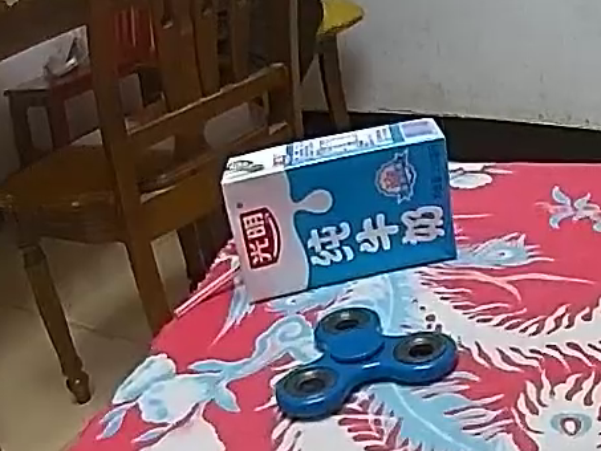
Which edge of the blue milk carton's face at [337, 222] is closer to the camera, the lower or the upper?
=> upper
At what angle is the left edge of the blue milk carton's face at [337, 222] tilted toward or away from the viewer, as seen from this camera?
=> toward by 3°
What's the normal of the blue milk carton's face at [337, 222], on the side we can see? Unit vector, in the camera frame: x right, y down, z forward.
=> x=0.02, y=0.37, z=-0.93
